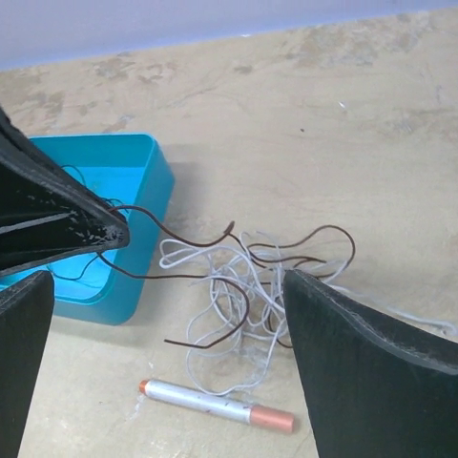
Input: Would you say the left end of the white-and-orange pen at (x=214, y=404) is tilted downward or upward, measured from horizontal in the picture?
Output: Upward.
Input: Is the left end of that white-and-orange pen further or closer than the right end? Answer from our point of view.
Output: Further.
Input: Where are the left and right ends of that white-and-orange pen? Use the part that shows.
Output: (x=139, y=385) and (x=293, y=424)
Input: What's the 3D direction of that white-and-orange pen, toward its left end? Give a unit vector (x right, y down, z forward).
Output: (-0.96, -0.07, 0.29)
